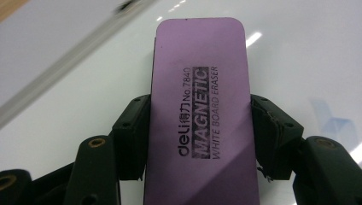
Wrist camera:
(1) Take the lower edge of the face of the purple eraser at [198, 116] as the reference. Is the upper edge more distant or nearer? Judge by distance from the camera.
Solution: more distant
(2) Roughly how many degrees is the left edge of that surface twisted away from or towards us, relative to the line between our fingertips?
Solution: away by 3°
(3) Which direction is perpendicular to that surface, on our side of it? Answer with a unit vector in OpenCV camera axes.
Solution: [-0.06, -0.27, -0.96]
